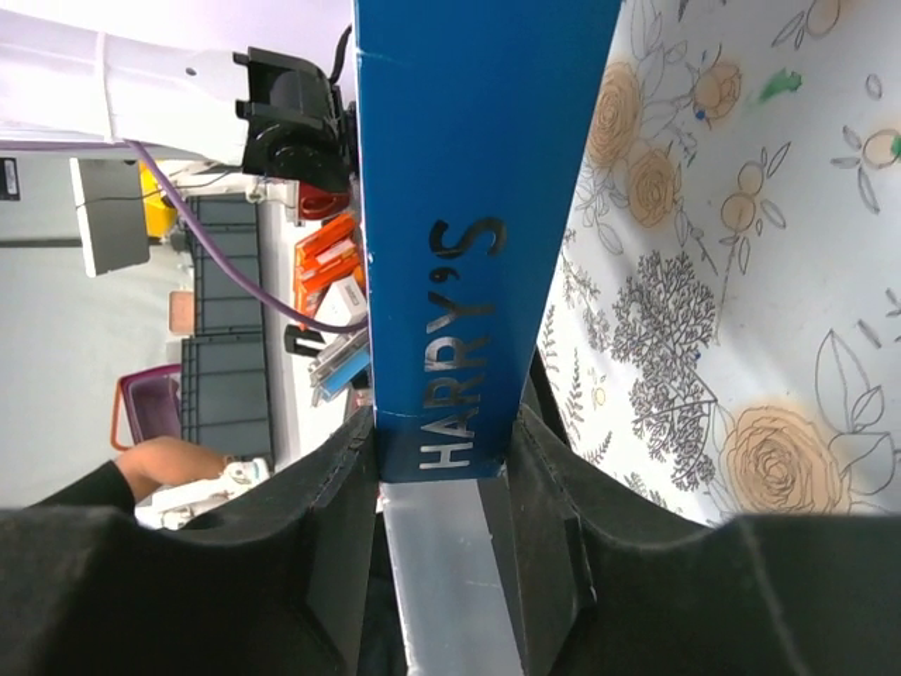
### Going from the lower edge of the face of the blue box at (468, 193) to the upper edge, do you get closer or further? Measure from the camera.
closer

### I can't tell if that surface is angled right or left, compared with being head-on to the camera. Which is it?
right

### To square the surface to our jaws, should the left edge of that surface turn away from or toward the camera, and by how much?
turn it 7° away from the camera

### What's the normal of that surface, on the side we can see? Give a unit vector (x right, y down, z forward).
x=0.11, y=0.70, z=-0.71

